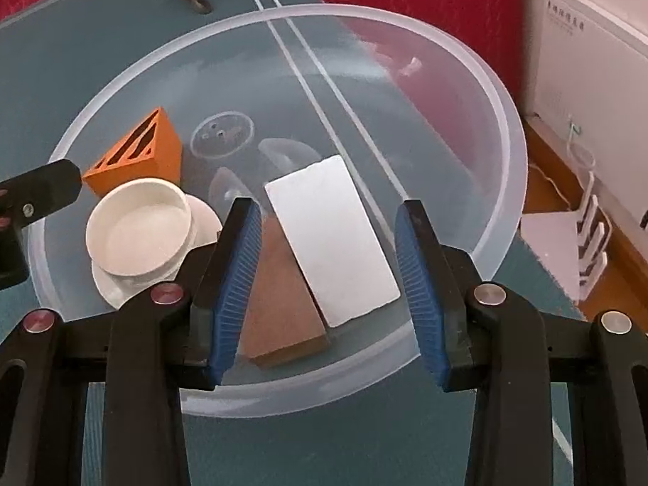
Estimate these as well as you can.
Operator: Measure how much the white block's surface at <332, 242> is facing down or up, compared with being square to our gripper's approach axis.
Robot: 23° up.
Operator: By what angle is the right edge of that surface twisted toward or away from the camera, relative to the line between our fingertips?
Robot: 5° away.
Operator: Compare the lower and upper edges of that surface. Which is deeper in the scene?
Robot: Lower.
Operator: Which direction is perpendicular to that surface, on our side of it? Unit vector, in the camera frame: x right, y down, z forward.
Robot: x=0.08, y=0.19, z=-0.98
